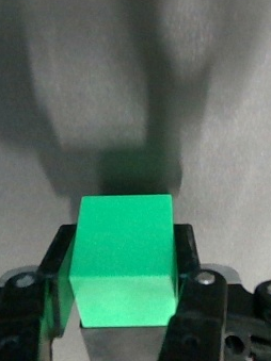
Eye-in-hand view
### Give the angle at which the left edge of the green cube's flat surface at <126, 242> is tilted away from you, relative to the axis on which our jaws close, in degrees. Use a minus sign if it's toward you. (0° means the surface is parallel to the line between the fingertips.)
-2

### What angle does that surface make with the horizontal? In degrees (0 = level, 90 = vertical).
89 degrees

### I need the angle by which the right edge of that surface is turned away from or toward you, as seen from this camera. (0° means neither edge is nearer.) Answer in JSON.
{"direction": "toward", "degrees": 2}

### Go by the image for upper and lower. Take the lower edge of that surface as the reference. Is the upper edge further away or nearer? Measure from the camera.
Further away

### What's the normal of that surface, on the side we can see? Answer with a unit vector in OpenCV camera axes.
[-0.02, -0.70, -0.71]

